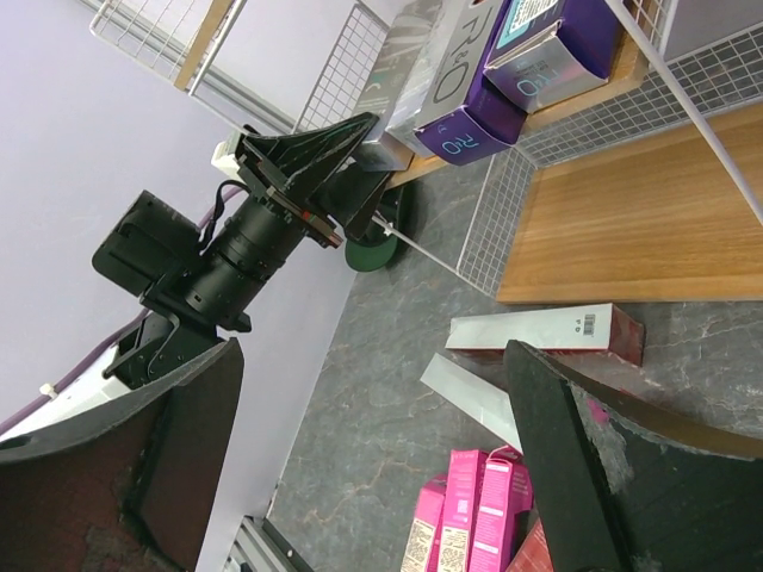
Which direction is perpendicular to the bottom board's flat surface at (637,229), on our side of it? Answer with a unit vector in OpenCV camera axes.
[-0.77, -0.42, -0.49]
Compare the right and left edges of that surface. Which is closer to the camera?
right
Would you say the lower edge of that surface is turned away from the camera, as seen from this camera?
nope
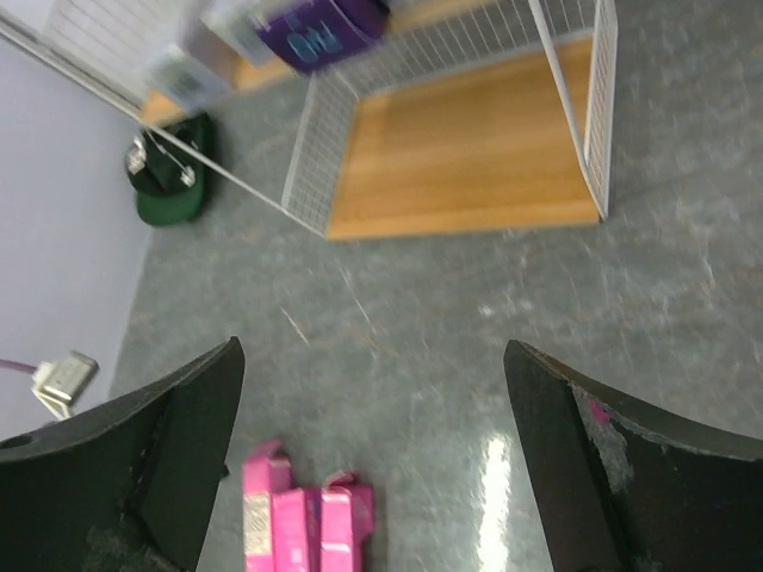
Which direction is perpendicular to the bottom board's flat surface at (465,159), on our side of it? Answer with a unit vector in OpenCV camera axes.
[-0.53, -0.30, -0.79]
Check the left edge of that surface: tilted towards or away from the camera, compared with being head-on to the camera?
away
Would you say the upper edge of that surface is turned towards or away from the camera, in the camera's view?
away
